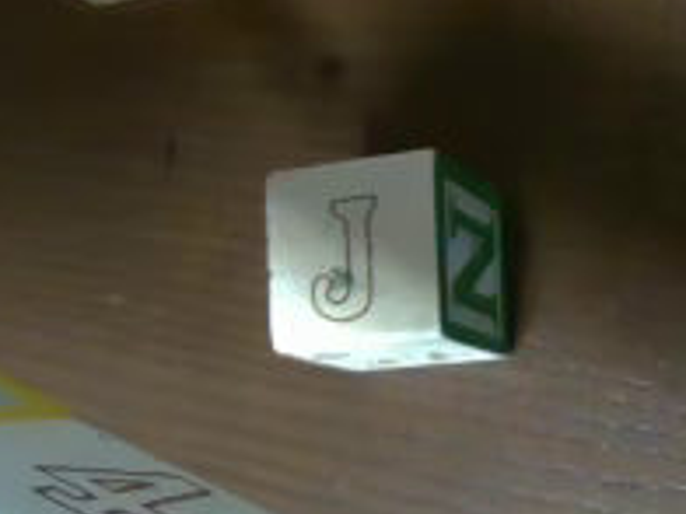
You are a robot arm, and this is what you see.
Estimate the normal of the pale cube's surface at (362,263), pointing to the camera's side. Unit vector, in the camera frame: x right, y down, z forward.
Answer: (-0.50, -0.19, -0.84)
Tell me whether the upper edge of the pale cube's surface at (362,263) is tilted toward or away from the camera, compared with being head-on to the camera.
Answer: Away.
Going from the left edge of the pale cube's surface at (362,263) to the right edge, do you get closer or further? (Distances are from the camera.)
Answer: Closer.
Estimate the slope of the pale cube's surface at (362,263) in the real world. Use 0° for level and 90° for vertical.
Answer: 2 degrees.
